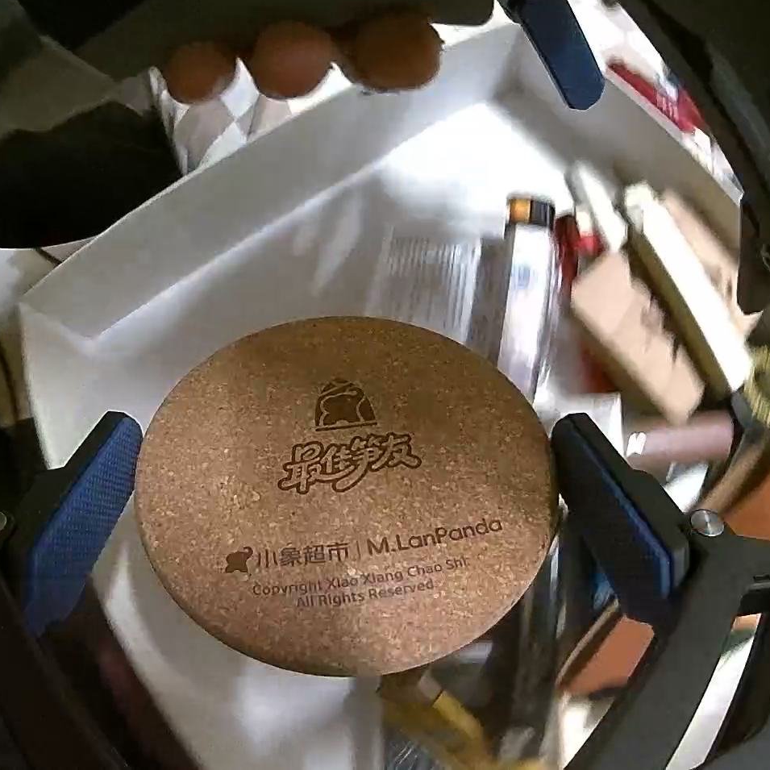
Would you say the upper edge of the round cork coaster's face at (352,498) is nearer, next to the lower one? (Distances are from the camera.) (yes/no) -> No
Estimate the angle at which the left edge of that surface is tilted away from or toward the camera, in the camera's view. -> 0°
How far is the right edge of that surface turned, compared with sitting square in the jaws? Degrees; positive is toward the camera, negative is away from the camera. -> 1
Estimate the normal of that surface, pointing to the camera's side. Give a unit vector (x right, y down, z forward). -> (0.05, -0.47, -0.88)
